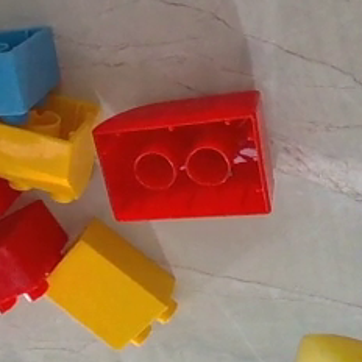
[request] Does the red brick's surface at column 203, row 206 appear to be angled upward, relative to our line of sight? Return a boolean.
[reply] false
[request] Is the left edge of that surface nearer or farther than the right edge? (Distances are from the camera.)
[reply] farther
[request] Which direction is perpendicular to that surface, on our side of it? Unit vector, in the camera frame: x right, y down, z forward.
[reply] x=-0.19, y=0.34, z=-0.92
